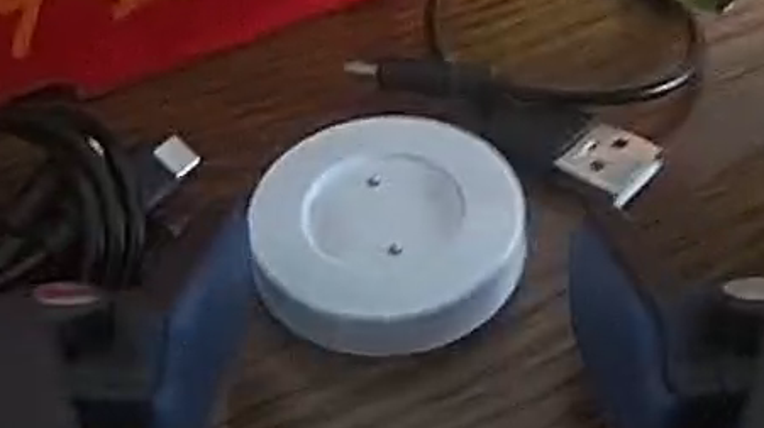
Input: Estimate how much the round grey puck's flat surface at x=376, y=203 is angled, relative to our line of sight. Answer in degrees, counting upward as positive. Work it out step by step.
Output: Normal (right, down, forward): [-0.06, -0.59, -0.81]
Result: 37
